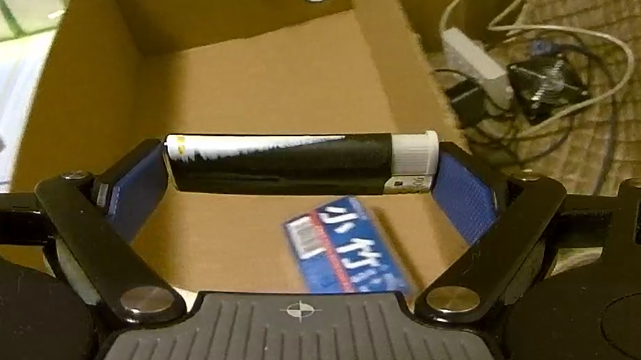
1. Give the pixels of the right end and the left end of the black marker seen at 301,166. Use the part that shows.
439,163 and 164,163
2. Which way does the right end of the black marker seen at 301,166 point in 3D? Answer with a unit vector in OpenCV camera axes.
x=1.00, y=0.00, z=0.00
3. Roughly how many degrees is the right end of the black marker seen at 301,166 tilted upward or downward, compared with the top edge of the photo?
0 degrees
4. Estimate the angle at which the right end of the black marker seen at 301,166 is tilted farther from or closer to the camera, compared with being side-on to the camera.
Closer by 2 degrees
